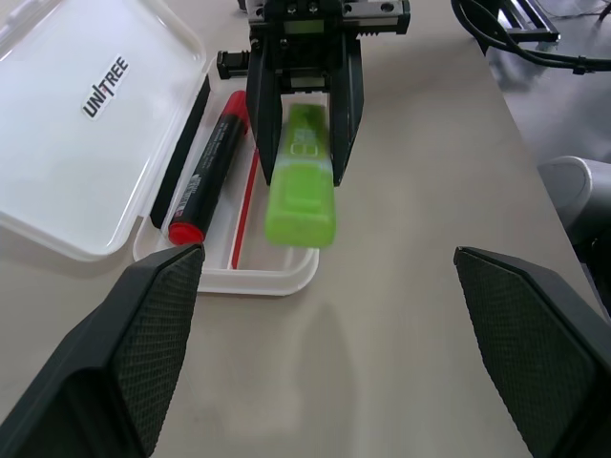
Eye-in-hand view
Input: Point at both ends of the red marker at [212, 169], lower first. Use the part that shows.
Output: [180, 246] and [244, 92]
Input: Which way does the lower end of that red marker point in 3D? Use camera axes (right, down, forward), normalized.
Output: x=-0.14, y=0.79, z=-0.59
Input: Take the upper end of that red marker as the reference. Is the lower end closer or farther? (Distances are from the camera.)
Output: Closer.
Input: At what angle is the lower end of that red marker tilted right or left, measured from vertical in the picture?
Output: Left by 23 deg.
